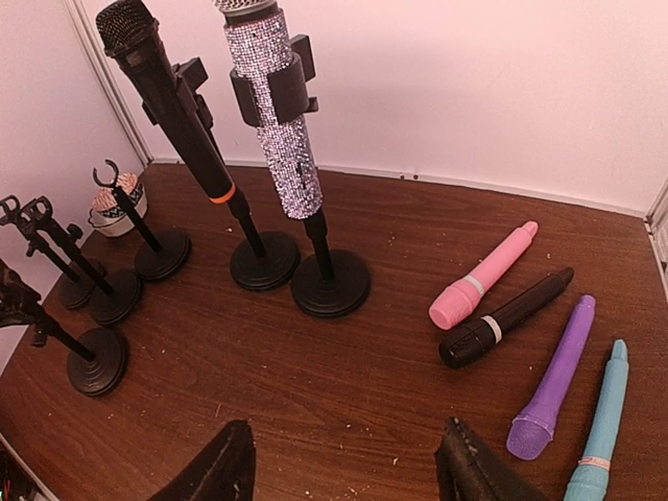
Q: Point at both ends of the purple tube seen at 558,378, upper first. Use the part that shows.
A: 589,295 and 519,457
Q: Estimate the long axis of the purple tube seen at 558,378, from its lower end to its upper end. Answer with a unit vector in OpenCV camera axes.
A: (0.67, -0.56, 0.48)
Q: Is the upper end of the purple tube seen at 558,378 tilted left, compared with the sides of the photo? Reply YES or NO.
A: NO
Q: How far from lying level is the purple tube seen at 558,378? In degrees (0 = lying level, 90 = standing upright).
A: 6 deg
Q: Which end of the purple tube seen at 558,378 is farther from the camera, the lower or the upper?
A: the upper end
